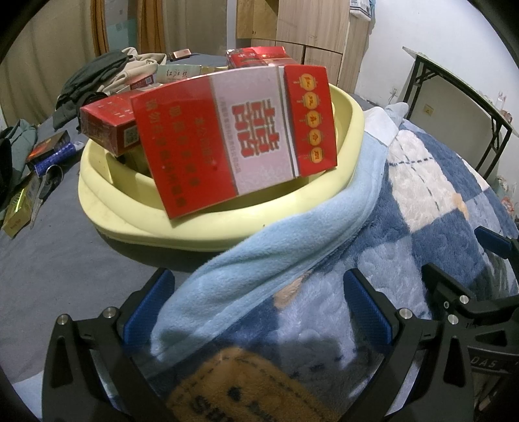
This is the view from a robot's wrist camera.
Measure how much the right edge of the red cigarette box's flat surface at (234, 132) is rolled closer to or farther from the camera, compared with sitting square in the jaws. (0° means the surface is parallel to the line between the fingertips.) Farther from the camera by 21°.
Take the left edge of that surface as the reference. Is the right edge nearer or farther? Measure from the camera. Farther.
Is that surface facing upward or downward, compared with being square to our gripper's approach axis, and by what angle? Downward by 7°.
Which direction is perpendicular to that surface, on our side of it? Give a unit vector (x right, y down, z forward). [0.38, 0.35, -0.86]
